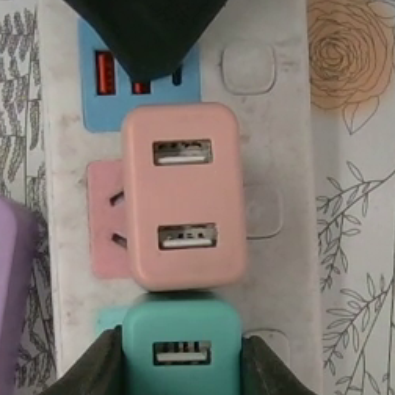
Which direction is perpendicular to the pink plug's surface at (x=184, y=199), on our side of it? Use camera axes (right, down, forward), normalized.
x=0.08, y=-0.14, z=-0.99
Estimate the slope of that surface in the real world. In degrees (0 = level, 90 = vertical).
2 deg
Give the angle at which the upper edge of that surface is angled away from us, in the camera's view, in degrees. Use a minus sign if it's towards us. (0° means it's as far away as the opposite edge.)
8
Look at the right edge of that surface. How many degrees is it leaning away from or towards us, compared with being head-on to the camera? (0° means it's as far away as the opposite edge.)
3 deg away from us
